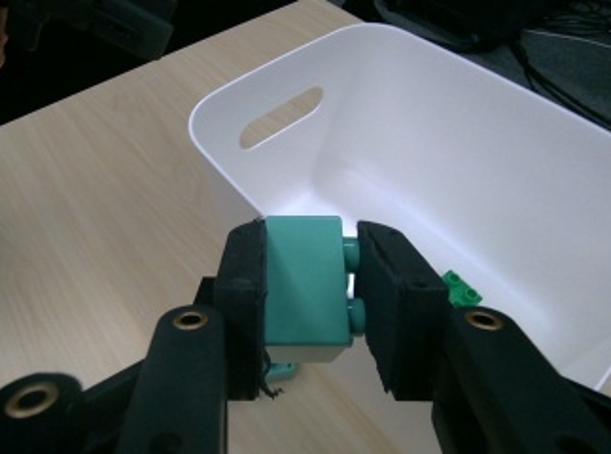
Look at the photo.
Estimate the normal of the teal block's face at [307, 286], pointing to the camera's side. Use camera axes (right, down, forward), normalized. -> x=0.05, y=-0.41, z=-0.91
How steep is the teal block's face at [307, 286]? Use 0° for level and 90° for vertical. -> 11°
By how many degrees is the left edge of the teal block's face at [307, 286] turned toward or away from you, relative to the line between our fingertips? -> 1° away from me
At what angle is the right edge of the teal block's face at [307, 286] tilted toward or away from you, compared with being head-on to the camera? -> 3° away from me
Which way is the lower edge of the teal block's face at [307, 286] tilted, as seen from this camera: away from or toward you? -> toward me
